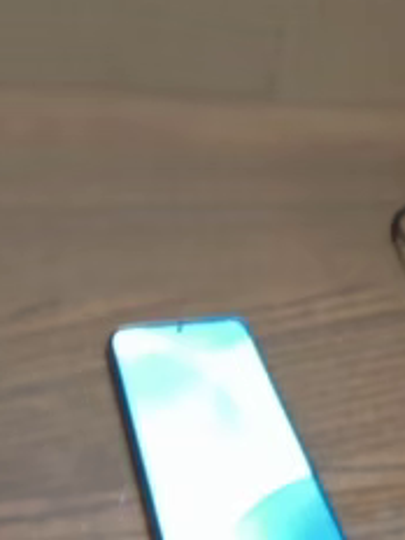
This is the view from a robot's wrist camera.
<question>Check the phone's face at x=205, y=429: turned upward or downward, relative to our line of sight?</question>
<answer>Up</answer>
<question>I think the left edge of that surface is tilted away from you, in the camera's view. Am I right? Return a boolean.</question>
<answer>False</answer>
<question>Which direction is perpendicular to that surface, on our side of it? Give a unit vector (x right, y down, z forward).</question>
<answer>x=0.16, y=-0.77, z=-0.62</answer>
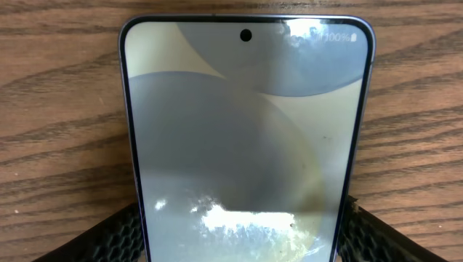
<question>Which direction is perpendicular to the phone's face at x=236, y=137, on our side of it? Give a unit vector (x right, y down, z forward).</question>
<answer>x=-0.02, y=0.31, z=-0.95</answer>
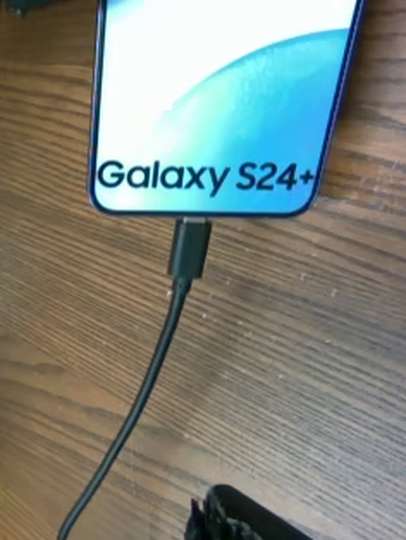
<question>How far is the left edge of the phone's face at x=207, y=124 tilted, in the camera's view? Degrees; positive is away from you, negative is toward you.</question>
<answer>-16</answer>
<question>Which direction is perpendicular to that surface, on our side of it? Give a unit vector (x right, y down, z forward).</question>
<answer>x=0.27, y=0.34, z=-0.90</answer>
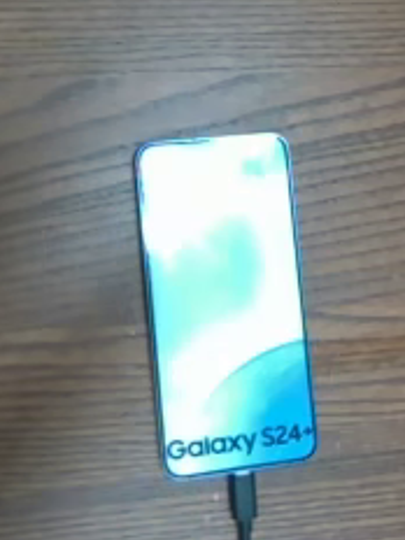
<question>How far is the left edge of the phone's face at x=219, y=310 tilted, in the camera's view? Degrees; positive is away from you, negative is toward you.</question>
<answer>-11</answer>
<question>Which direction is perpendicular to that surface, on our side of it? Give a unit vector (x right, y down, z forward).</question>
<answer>x=0.17, y=0.06, z=-0.98</answer>
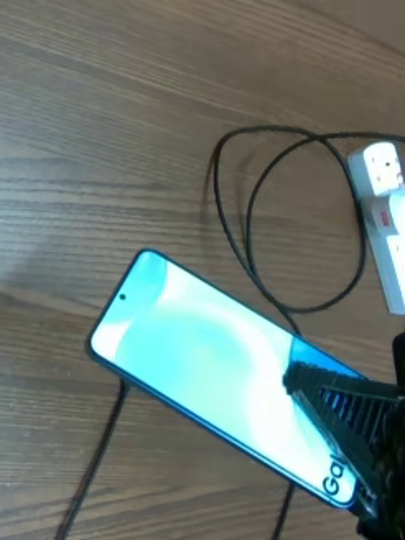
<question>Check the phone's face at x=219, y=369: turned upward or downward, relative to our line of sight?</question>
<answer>Up</answer>
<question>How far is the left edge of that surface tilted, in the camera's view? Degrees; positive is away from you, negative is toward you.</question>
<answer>-24</answer>
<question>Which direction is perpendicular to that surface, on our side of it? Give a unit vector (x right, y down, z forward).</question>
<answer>x=0.36, y=-0.38, z=-0.85</answer>
